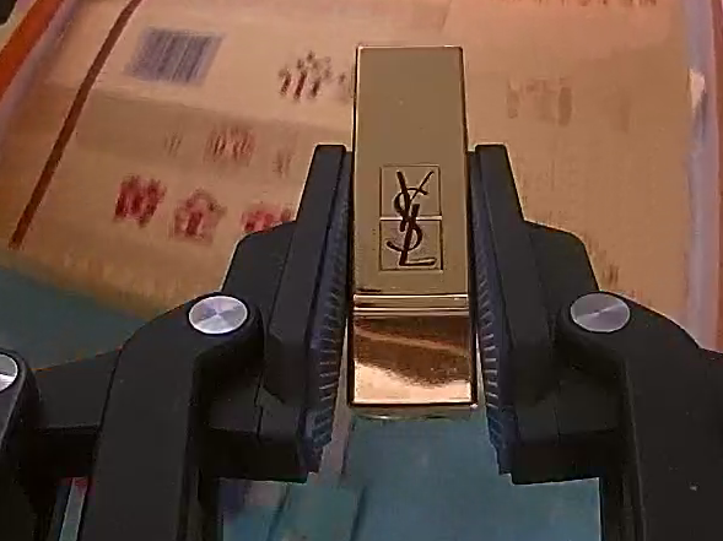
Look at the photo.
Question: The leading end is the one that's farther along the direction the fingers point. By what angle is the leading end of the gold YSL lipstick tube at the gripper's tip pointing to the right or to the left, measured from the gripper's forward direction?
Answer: 3 degrees to the left.

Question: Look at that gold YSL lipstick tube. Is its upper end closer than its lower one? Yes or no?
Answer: No.

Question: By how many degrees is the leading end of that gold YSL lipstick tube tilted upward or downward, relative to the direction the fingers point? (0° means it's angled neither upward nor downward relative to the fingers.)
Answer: 35 degrees upward.

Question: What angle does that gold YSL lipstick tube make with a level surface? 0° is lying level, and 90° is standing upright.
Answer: 8 degrees.

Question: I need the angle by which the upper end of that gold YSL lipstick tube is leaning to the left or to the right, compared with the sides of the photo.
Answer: 3 degrees to the left.

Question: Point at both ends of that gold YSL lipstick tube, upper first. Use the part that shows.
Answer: (403,46) and (421,413)

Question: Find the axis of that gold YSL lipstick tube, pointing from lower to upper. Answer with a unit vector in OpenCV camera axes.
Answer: [-0.01, -0.95, 0.31]

